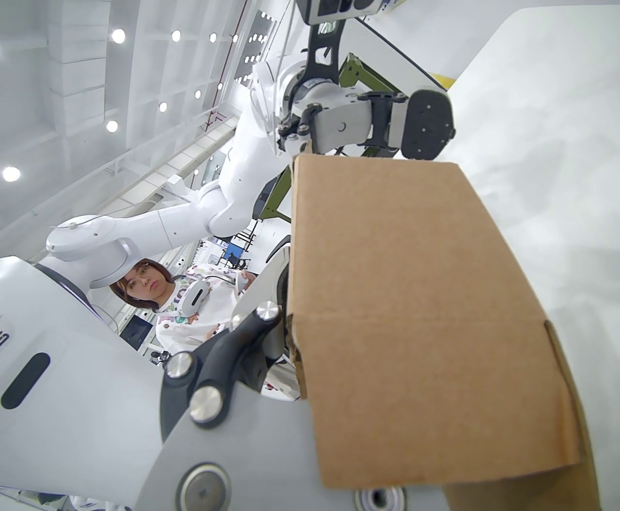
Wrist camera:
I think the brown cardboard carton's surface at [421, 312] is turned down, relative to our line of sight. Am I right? Nope.
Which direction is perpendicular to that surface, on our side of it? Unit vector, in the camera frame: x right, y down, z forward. (0.06, -0.56, -0.83)
